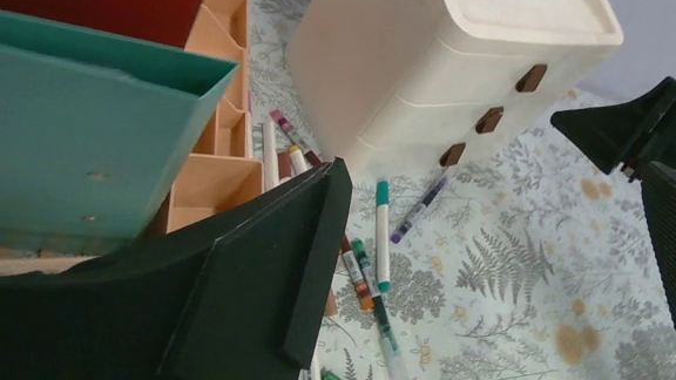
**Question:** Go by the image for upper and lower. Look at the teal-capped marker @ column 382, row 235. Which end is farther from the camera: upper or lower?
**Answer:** Upper.

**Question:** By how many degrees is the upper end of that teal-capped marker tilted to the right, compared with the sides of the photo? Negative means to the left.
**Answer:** -1

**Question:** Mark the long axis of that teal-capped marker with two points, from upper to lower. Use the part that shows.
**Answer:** column 382, row 181 and column 383, row 291

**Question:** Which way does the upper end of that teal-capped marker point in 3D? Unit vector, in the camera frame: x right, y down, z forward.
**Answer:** (0.03, -0.86, 0.51)

